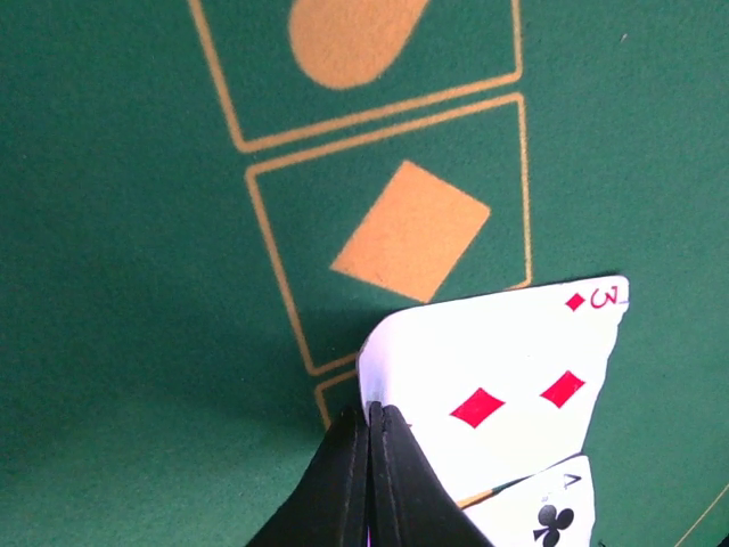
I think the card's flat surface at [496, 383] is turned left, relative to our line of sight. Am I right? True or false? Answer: False.
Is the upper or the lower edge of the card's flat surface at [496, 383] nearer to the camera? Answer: The upper edge.
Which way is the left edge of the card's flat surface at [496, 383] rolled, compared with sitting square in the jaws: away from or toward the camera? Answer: Toward the camera.
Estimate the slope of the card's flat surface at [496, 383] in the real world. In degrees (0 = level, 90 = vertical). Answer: 1°.
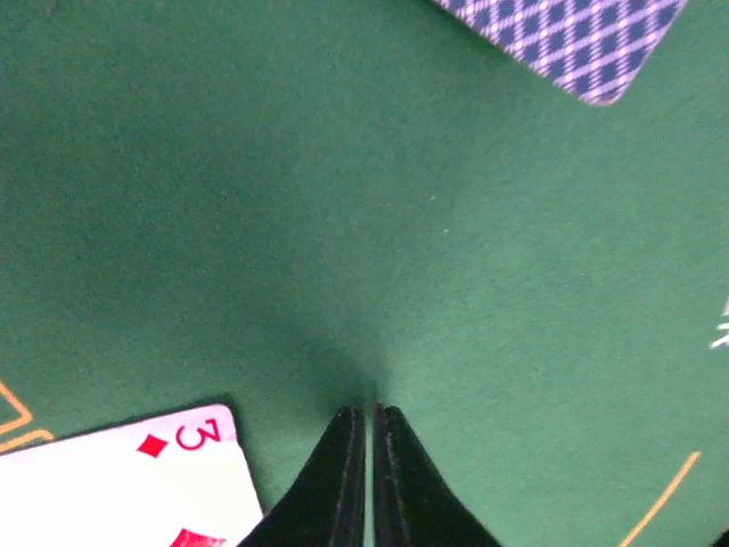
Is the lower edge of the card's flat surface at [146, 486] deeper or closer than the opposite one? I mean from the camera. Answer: Deeper.
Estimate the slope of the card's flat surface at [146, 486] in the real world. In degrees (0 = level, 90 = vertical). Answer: 3°.
